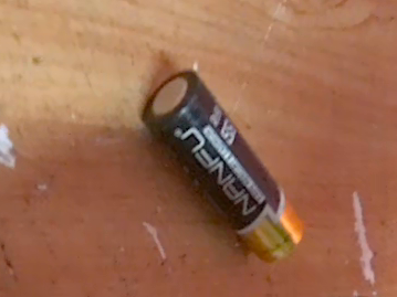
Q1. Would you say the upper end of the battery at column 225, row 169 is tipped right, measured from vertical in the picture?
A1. No.

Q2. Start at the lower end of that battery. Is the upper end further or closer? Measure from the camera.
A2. Closer.

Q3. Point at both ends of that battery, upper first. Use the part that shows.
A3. column 159, row 85 and column 290, row 252

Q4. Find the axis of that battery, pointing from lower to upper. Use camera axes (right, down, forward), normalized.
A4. (-0.56, -0.64, -0.53)

